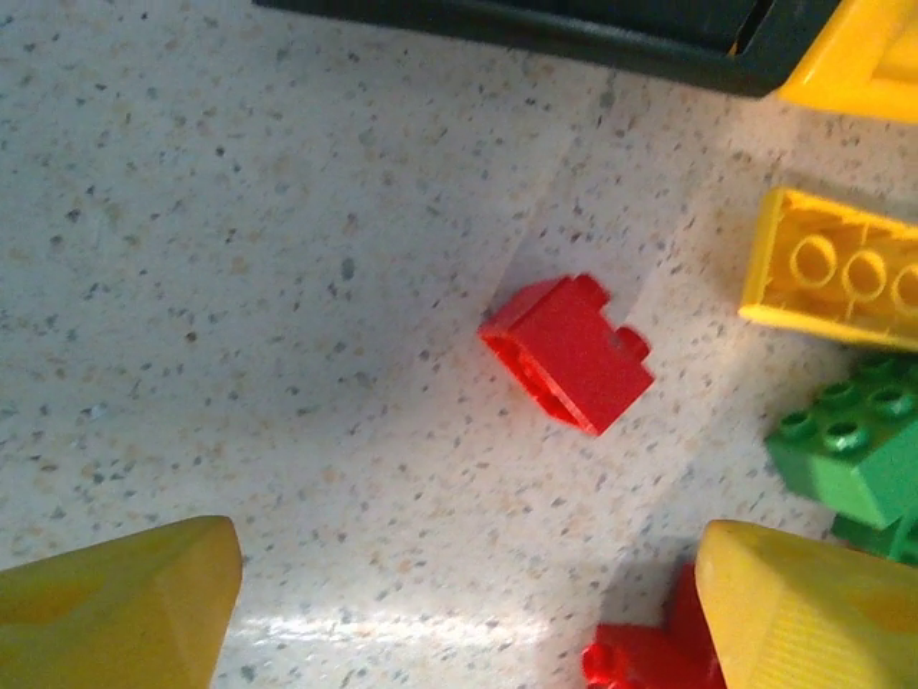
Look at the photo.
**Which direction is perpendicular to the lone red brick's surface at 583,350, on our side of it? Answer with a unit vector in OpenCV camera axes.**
x=0.17, y=-0.06, z=-0.98

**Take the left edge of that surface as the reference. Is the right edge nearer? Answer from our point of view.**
no

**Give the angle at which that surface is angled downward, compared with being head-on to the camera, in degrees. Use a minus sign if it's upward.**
-3

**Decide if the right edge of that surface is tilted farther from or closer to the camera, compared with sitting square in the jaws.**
farther

